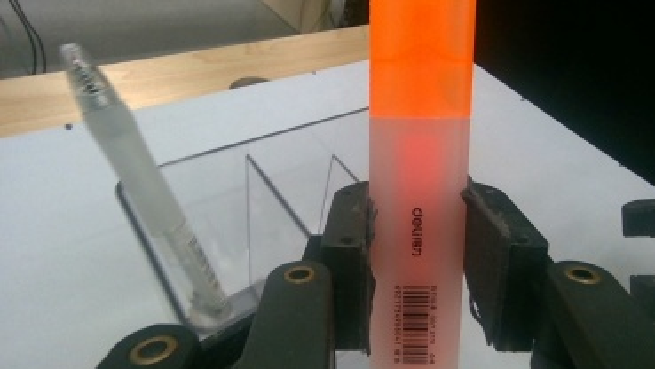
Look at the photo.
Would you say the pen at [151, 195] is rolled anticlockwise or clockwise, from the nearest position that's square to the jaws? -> Anticlockwise.
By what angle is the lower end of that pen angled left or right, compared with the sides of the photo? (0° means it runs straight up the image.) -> Right by 30 degrees.
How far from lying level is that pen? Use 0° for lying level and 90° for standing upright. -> 60 degrees.
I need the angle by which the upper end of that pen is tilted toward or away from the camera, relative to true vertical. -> Away from the camera by 27 degrees.
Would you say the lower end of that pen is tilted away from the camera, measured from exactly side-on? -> Yep.
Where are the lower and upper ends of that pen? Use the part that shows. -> [223, 319] and [65, 45]
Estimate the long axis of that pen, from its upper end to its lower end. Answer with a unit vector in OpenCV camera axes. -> (0.26, 0.87, 0.41)
